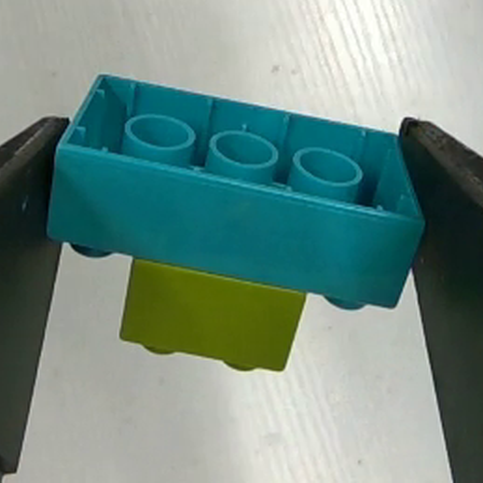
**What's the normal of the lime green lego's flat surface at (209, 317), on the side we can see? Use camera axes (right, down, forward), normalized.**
x=-0.04, y=0.58, z=-0.81

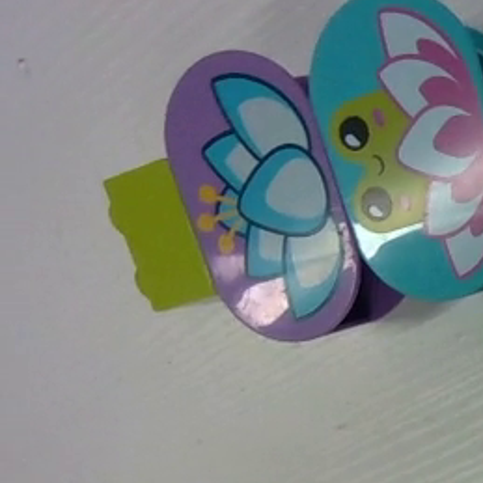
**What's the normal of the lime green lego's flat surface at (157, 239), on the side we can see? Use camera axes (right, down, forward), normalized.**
x=-0.59, y=0.08, z=-0.81

